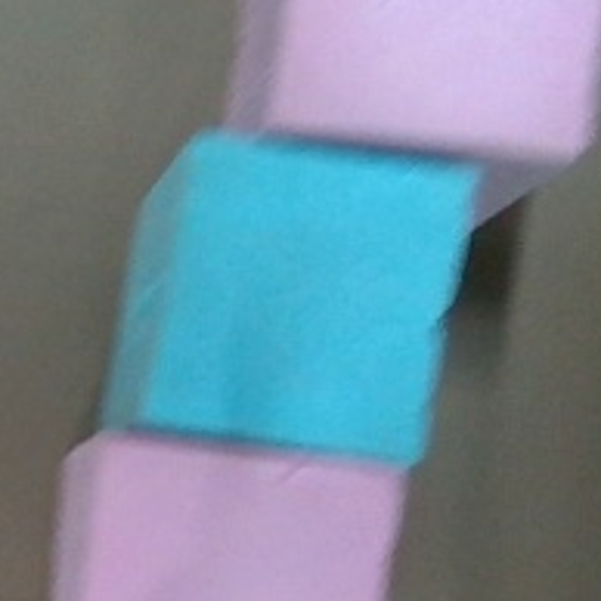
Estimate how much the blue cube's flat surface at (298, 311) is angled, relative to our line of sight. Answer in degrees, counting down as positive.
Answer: -10
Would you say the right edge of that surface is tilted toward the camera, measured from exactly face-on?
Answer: no
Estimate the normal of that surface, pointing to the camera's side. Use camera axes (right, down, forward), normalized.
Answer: [0.31, -0.17, -0.94]
